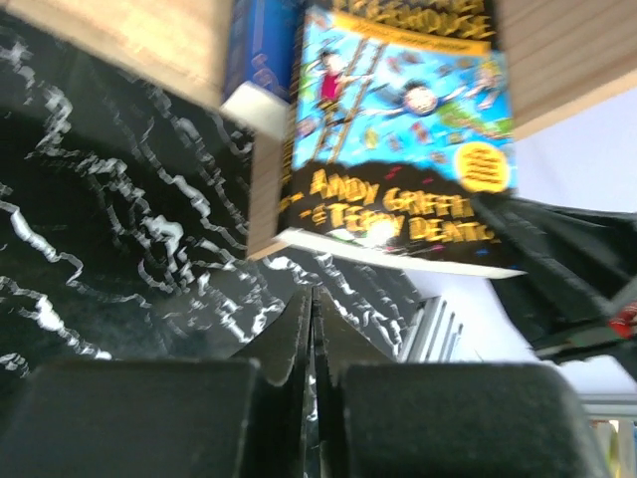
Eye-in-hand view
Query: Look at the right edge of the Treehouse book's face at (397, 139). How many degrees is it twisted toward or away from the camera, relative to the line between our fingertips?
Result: away from the camera by 19°
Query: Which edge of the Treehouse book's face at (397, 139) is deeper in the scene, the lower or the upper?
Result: the upper edge
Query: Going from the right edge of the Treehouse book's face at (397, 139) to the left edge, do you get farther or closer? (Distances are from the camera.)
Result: closer
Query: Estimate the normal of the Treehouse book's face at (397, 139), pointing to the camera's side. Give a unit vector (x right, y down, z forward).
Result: [0.33, -0.28, -0.90]
